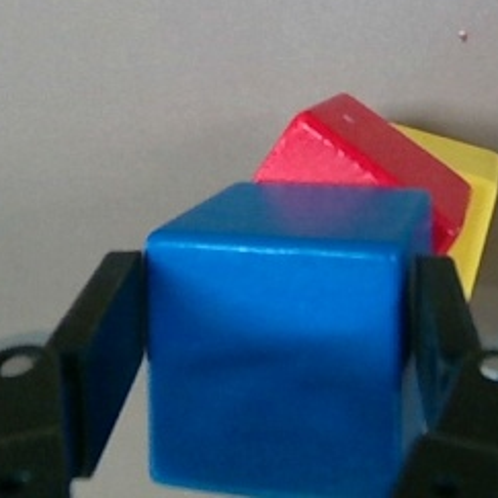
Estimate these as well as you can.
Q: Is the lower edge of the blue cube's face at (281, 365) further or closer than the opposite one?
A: further
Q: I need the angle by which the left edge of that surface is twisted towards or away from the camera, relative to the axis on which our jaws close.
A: 11° away from the camera
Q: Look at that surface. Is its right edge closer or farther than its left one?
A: closer
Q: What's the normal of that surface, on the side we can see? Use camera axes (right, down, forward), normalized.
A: x=-0.28, y=0.24, z=-0.93
